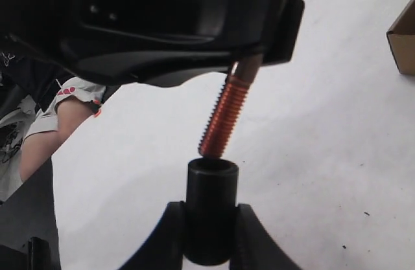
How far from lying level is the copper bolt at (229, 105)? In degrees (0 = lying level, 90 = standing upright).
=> 28 degrees
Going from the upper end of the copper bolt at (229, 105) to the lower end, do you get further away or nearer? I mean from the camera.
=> further away
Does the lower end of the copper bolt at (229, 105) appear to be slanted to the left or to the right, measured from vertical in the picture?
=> to the left
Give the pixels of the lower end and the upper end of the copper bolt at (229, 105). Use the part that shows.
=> (207, 158) and (251, 50)
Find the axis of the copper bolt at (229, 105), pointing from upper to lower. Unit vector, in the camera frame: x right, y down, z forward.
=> x=-0.35, y=0.89, z=0.29
